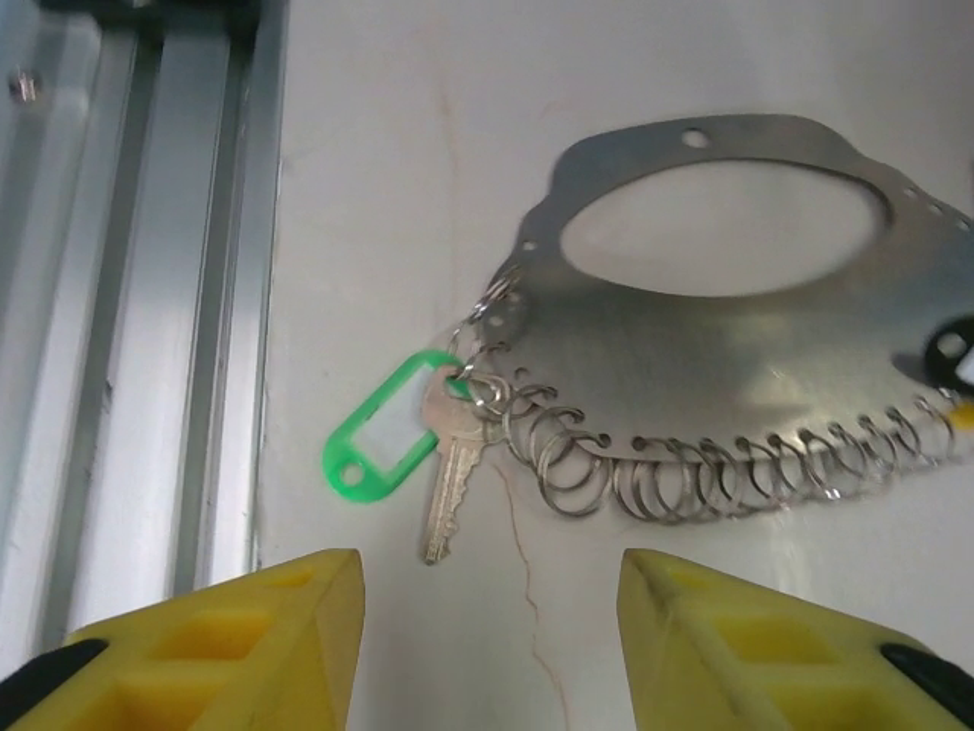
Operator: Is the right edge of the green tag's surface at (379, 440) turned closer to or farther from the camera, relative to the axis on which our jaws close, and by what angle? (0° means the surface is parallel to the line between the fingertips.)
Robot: 5° farther from the camera
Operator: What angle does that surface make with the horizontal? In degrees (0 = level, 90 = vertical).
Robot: 0°
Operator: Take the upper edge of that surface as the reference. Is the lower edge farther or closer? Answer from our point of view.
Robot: Closer
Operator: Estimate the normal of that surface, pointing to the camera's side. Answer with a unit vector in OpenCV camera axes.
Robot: [0.09, -0.32, -0.94]
